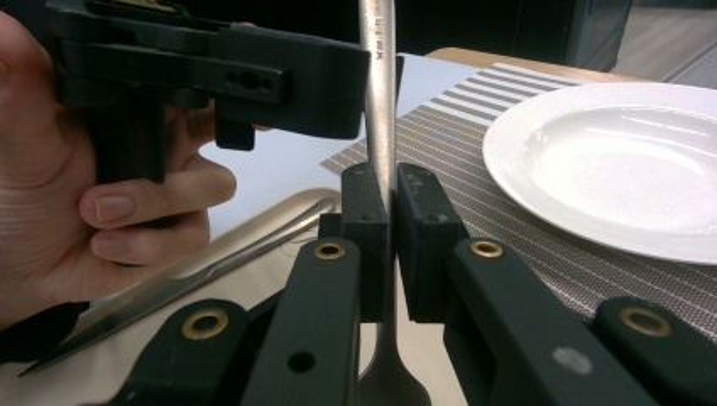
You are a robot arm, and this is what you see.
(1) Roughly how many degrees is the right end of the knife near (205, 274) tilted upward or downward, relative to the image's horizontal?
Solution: upward by 27°
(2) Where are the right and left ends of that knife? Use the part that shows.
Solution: (336, 206) and (18, 371)
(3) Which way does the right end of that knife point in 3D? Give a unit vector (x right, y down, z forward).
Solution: (0.85, -0.44, 0.30)
